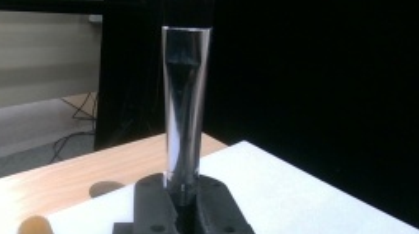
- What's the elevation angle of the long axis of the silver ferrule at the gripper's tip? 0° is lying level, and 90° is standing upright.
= 76 deg.
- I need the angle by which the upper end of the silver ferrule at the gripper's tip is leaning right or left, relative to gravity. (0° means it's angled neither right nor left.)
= Left by 14 deg.
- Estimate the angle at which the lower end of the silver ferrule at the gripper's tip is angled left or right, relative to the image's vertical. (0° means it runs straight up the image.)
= Left by 1 deg.
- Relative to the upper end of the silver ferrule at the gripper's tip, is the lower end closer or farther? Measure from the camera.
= Farther.
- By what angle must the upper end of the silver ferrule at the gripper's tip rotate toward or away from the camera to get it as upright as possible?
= Turn it toward the camera by 1 deg.
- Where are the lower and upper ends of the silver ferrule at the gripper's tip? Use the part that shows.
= (x=183, y=205) and (x=186, y=26)
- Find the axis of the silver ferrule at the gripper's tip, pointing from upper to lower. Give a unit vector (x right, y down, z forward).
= (-0.03, 0.94, 0.34)
